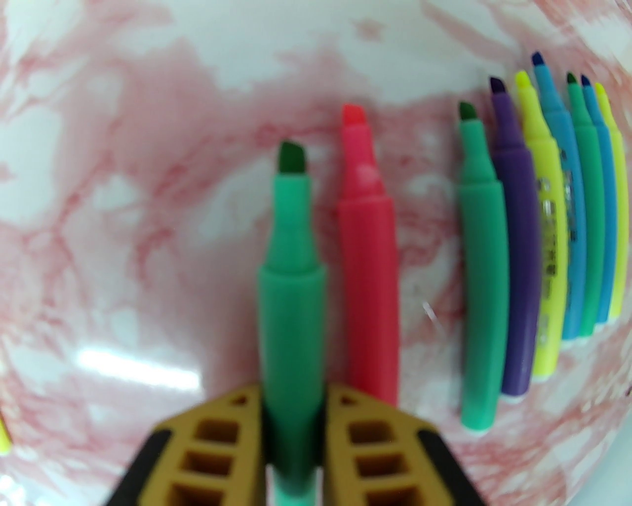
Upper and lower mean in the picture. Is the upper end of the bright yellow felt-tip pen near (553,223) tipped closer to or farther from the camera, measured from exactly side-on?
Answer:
Closer to the camera
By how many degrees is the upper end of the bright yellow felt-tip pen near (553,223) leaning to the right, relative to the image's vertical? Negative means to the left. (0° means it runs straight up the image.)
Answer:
-5
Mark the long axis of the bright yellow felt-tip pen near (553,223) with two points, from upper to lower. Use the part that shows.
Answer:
(520,71) and (546,379)
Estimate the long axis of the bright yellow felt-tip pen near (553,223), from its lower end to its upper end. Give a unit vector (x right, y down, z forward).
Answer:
[-0.18, -0.97, -0.14]
